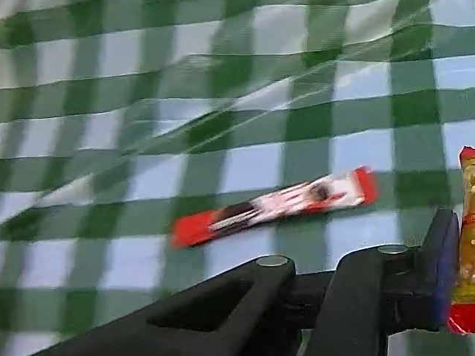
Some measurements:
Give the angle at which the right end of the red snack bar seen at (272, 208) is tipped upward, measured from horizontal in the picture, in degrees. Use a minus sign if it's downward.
16

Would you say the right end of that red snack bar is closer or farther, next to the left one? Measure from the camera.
closer

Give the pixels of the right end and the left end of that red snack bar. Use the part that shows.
(375, 178) and (170, 235)

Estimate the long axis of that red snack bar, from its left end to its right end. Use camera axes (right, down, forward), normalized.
x=0.93, y=-0.27, z=-0.24

